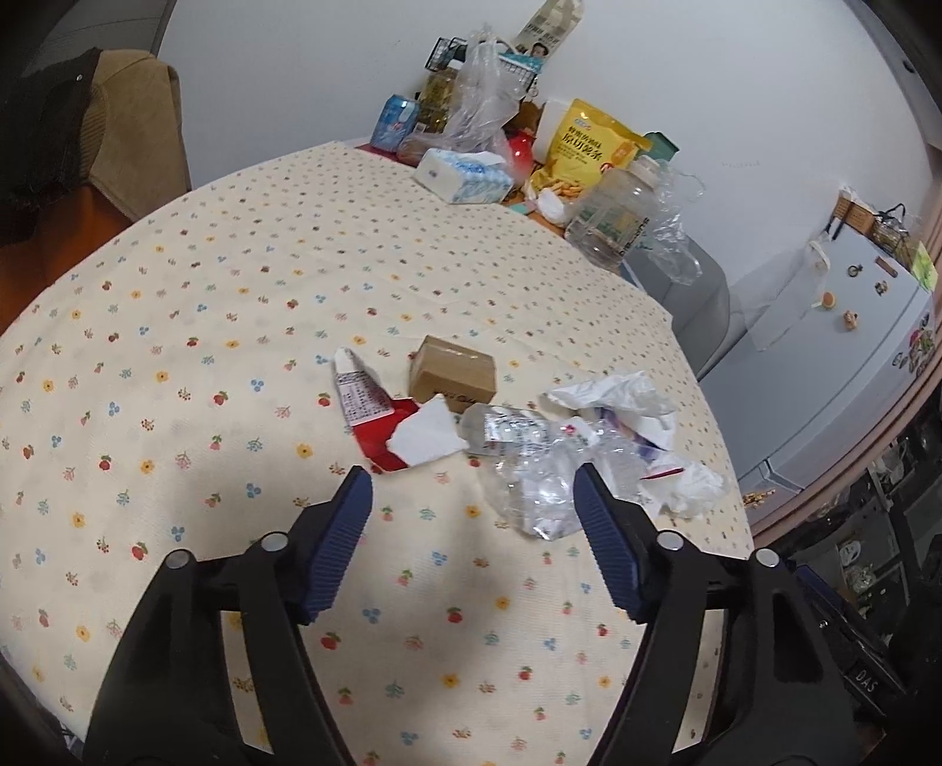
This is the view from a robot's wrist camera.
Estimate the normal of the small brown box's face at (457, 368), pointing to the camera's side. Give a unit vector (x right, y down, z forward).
(0.42, -0.61, -0.67)
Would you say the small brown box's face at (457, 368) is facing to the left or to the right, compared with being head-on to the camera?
right
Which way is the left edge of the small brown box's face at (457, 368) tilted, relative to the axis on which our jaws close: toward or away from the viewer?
toward
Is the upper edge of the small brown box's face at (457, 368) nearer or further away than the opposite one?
further away
